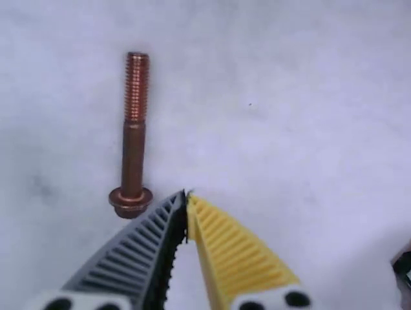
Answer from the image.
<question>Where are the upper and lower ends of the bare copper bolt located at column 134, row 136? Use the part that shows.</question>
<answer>column 138, row 52 and column 129, row 218</answer>
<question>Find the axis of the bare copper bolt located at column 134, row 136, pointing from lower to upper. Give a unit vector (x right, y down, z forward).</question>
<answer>x=0.15, y=-0.90, z=-0.41</answer>
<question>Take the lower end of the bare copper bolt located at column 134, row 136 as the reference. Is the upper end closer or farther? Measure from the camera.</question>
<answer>Closer.</answer>
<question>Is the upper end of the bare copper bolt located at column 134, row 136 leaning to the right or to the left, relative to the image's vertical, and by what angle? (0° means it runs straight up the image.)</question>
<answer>3° right.</answer>
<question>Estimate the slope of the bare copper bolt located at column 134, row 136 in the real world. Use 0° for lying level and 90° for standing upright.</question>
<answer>2°.</answer>
